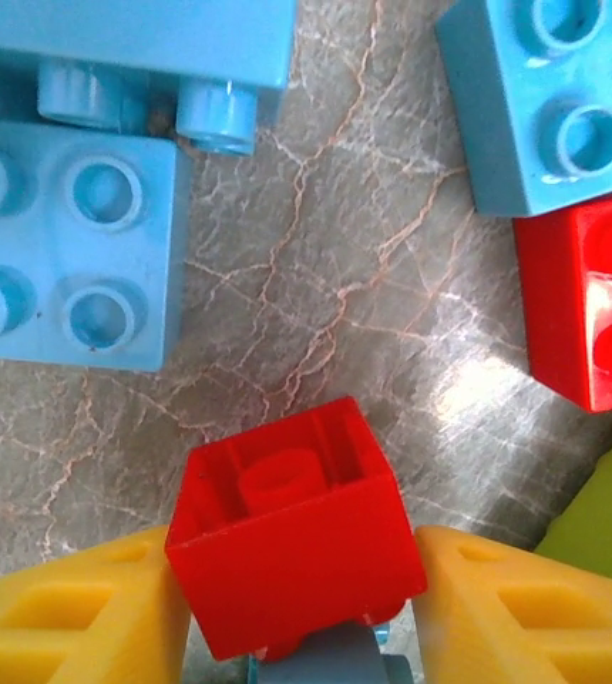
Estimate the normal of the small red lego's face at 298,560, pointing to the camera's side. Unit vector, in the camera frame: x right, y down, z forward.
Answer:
[0.09, 0.20, -0.97]
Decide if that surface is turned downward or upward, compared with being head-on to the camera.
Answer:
Down.
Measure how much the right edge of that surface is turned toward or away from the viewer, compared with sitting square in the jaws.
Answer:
Away by 5 degrees.
